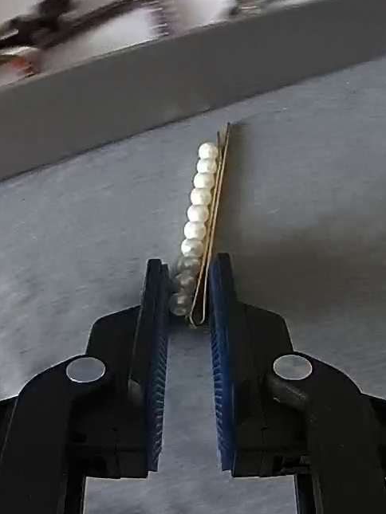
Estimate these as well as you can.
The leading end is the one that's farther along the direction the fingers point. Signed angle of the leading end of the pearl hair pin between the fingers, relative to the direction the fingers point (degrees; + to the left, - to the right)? -11
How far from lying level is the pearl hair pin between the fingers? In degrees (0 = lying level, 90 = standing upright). 0 deg.
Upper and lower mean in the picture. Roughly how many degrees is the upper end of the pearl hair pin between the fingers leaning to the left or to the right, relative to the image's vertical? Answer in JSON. {"direction": "right", "degrees": 10}
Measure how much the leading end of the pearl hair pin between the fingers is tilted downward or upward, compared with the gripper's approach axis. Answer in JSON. {"direction": "up", "degrees": 35}
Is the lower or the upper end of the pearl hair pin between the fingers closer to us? Lower.
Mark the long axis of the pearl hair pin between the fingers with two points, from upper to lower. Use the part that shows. 217,122 and 183,324
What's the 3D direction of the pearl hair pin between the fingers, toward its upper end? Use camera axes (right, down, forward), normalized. [0.15, -0.87, 0.47]
